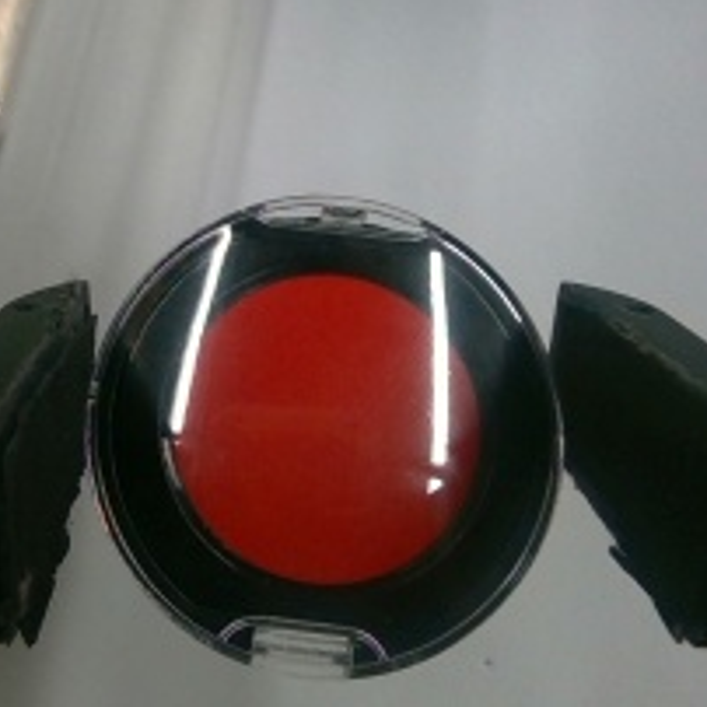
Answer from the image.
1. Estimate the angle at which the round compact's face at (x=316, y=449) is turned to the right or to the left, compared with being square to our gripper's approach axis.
To the left by 1 degree
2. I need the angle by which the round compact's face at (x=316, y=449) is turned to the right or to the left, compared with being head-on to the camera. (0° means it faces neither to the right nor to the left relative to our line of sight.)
To the right by 4 degrees
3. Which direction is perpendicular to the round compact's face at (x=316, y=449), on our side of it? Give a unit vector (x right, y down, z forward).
(0.11, -0.18, -0.98)
